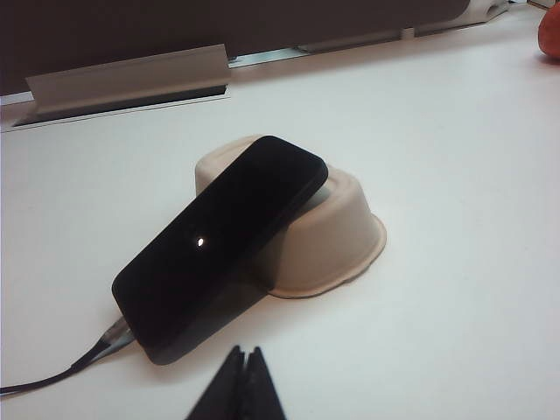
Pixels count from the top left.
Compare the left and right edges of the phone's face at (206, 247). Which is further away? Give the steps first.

Normal (right, down, forward): [-0.36, -0.51, -0.78]
Result: left

